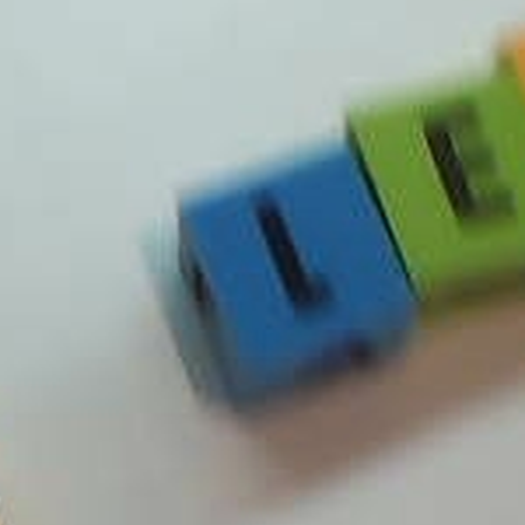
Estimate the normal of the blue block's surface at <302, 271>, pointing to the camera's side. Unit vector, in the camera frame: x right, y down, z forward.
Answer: x=0.05, y=-0.28, z=-0.96
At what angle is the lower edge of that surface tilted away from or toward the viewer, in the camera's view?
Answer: Toward by 16 deg.
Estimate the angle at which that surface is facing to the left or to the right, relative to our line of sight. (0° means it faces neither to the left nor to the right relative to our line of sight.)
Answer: Right by 4 deg.
